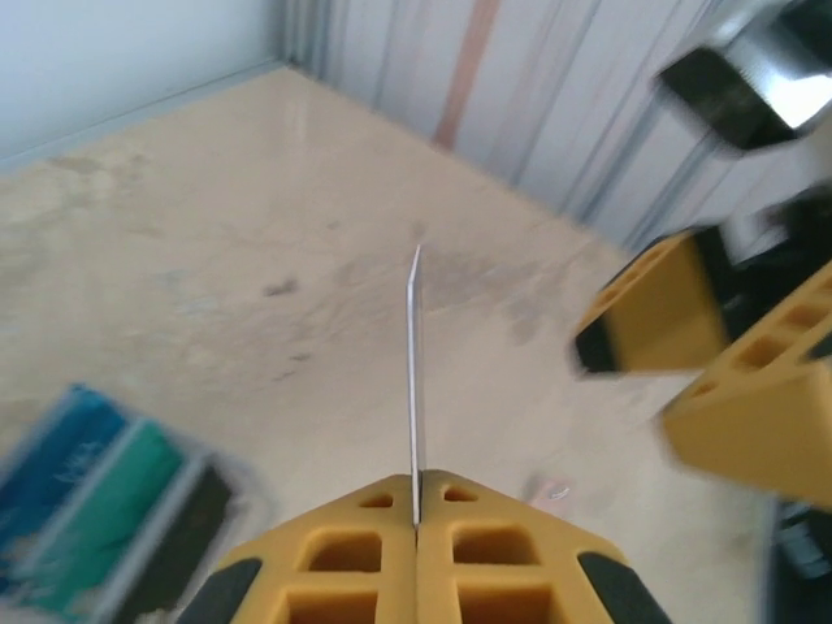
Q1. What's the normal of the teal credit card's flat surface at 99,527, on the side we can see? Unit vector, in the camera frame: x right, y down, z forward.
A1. [0.86, -0.13, -0.49]

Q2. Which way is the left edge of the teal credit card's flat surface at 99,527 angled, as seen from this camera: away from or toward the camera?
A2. Toward

